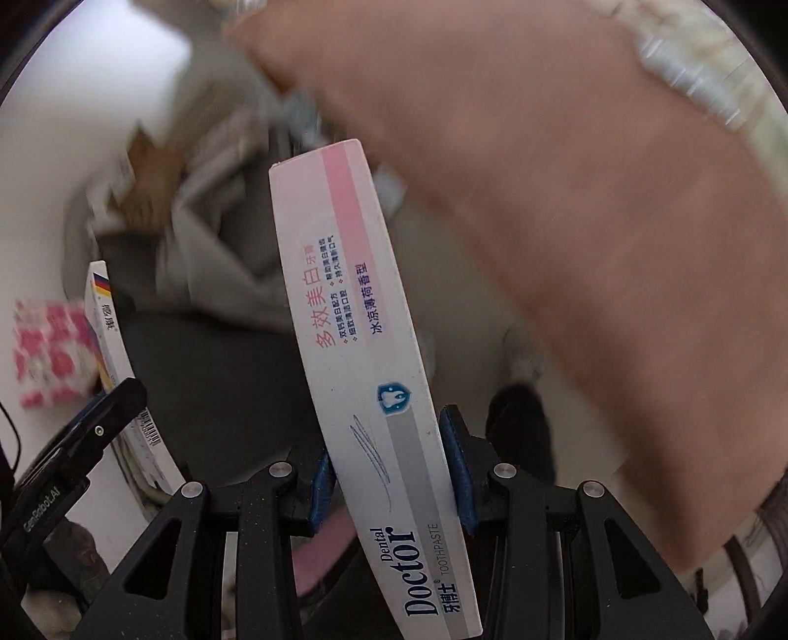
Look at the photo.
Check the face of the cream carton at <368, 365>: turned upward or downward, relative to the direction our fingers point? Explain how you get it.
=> Normal (right, down, forward): (-0.12, -0.02, -0.99)
Fingers: (-0.01, -0.21, 0.98)
Result: Up
